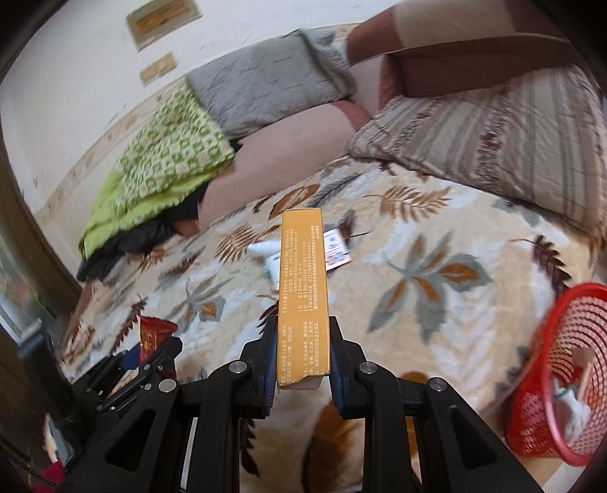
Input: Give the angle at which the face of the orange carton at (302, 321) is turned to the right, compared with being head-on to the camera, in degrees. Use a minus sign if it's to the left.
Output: -7
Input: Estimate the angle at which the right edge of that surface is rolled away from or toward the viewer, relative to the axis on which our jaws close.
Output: 7° toward
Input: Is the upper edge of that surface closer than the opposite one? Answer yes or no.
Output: no
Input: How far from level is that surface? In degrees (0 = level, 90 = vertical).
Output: 25°
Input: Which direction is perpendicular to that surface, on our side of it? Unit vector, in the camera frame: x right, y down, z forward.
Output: x=-0.11, y=-0.57, z=-0.82
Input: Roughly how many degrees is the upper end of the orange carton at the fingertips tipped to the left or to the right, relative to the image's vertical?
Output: 1° left
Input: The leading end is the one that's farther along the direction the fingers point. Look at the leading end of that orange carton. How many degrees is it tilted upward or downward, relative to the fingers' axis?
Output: 44° up
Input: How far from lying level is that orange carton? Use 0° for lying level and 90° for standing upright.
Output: 19°
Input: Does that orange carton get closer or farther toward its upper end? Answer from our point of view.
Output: farther
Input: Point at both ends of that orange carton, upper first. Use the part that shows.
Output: (302, 208) and (305, 389)
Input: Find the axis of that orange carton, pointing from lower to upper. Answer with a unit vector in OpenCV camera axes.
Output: x=-0.02, y=-0.81, z=0.58
